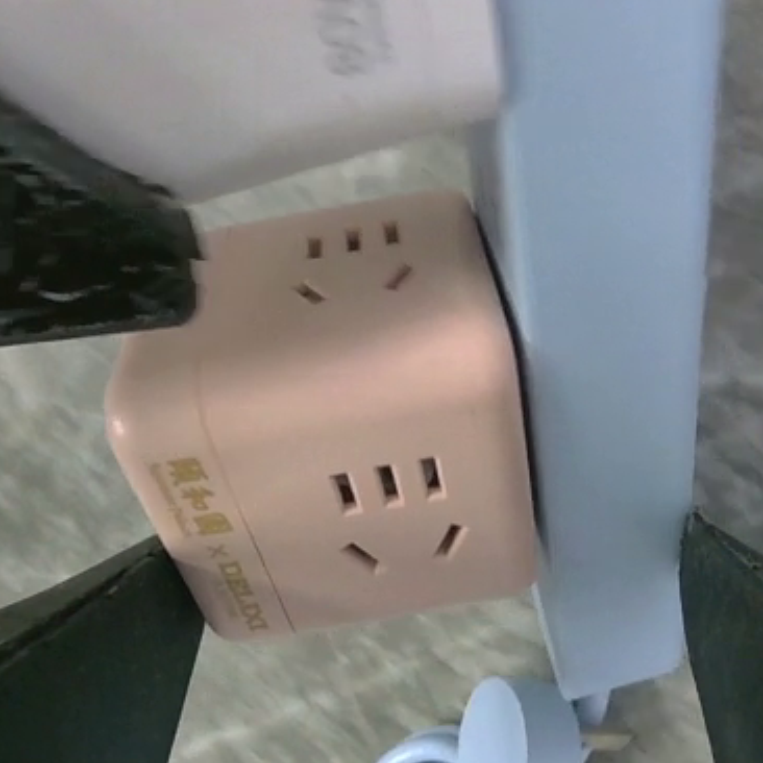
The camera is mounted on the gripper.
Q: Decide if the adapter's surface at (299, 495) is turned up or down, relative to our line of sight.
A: down
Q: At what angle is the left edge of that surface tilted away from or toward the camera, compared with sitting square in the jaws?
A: 6° toward
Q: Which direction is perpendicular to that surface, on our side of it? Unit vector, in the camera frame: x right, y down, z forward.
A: [0.01, 0.59, -0.81]
